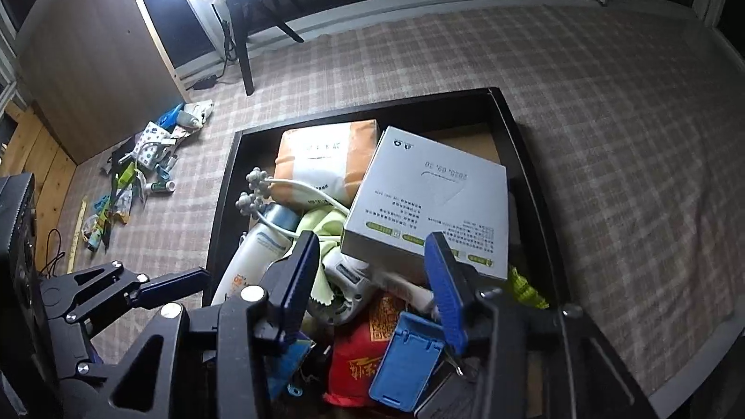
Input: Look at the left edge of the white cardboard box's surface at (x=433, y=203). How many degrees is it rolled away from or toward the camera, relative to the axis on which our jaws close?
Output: toward by 10°
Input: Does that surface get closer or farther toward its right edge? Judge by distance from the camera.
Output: farther
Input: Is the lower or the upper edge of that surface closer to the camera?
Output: lower
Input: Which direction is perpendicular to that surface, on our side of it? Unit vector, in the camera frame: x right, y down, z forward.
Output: (0.17, -0.56, -0.81)
